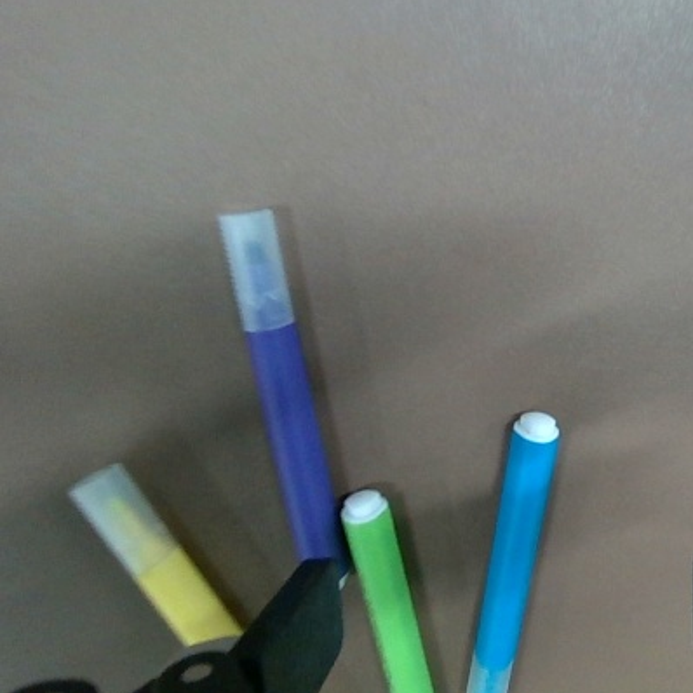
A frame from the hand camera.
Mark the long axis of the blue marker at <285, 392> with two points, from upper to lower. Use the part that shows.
<244, 212> and <326, 572>
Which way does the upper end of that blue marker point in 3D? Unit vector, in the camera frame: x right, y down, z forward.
[-0.18, -0.96, -0.23]
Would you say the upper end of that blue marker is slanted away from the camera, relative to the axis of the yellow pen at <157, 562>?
No.
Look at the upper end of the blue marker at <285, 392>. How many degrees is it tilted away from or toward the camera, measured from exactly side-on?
17 deg toward.
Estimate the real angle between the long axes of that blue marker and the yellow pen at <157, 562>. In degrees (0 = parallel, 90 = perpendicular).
21 deg.
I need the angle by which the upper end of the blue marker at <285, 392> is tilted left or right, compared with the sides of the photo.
13 deg left.
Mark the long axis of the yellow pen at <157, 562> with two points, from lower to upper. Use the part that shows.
<221, 649> and <91, 474>
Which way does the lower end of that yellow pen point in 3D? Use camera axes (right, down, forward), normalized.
[0.50, 0.86, 0.09]
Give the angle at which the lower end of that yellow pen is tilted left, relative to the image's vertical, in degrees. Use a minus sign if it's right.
-37
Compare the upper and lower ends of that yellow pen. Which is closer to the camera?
Upper.
